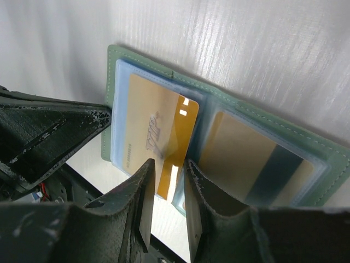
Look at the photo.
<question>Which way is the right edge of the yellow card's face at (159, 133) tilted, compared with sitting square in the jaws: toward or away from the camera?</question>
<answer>Toward.</answer>
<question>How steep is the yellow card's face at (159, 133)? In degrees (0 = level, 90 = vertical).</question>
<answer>1 deg.</answer>
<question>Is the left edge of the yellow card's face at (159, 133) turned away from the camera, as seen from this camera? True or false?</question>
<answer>True.</answer>
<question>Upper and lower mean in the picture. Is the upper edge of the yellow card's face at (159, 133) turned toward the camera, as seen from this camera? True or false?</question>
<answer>True.</answer>
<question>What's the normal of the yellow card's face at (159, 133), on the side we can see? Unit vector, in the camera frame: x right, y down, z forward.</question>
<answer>(-0.57, 0.30, -0.76)</answer>
